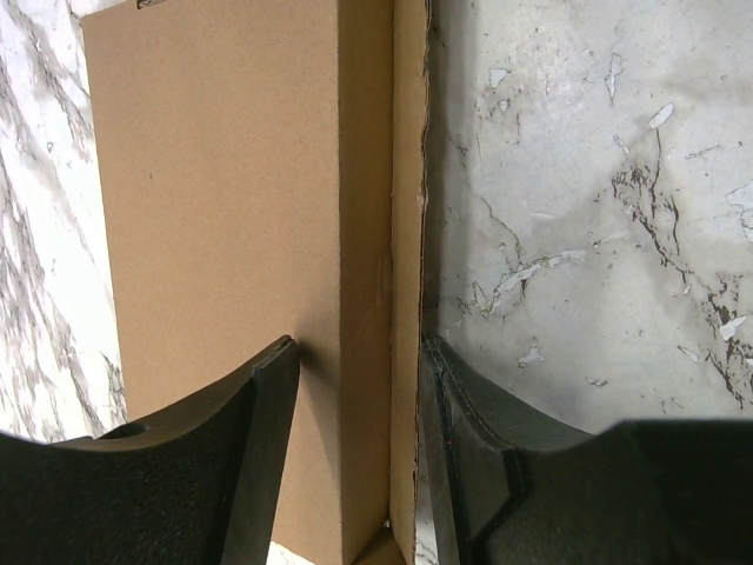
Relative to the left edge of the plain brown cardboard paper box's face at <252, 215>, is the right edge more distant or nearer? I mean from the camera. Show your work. Normal (right, down, forward): x=-0.54, y=0.17, z=-0.83
Result: Nearer
